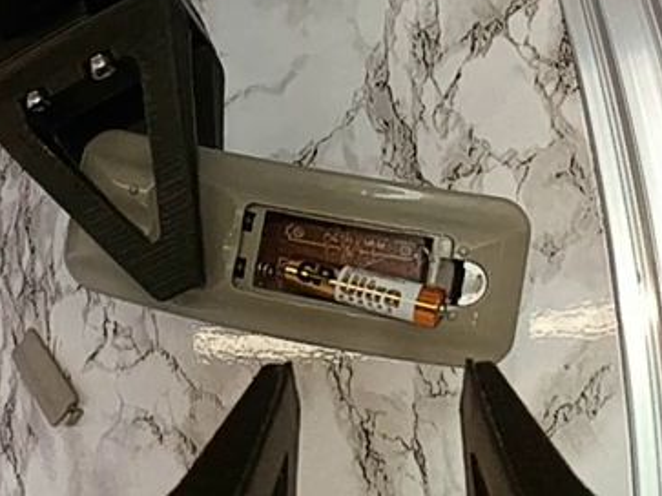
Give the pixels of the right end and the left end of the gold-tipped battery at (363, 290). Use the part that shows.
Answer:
(444, 310) and (282, 268)
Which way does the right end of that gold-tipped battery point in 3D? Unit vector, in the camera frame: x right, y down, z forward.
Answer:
[0.95, 0.25, -0.21]
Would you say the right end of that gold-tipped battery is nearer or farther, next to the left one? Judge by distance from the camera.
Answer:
Nearer.
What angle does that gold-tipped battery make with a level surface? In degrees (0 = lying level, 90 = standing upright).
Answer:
9 degrees.
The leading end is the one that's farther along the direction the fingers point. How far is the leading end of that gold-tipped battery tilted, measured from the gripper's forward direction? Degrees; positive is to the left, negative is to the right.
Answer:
75
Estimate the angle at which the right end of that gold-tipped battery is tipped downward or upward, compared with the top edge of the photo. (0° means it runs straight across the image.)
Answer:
Down by 14 degrees.
